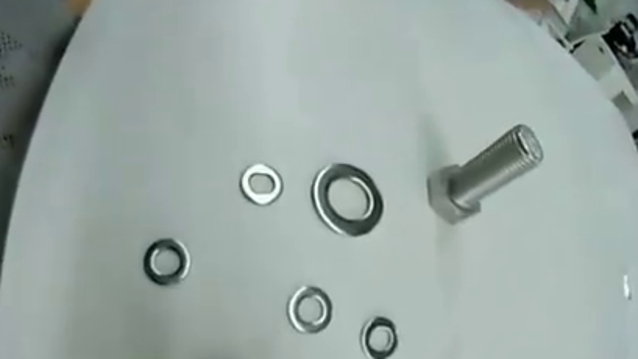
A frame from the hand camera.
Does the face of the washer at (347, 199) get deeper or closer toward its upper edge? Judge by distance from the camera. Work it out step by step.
Normal (right, down, forward): (0.31, -0.45, -0.84)
Result: deeper
